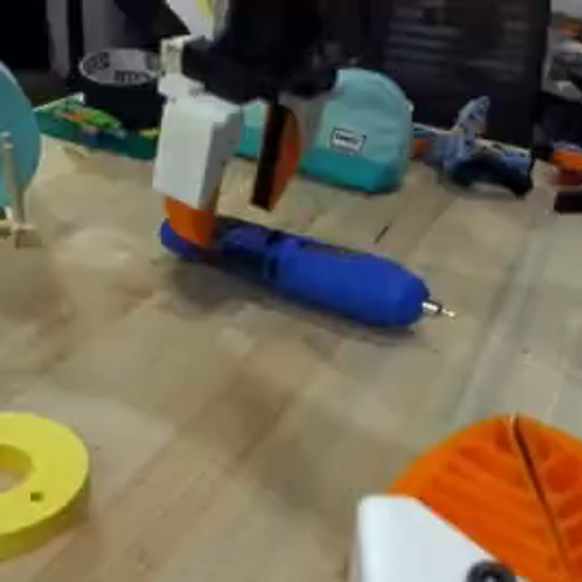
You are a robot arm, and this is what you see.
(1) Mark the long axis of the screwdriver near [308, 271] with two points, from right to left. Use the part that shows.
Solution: [451, 317] and [162, 224]
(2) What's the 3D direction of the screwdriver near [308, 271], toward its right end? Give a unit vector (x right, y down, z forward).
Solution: (0.87, 0.29, -0.40)
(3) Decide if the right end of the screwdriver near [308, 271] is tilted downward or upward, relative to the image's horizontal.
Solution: down
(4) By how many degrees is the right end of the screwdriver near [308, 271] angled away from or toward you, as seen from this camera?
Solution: toward by 24°
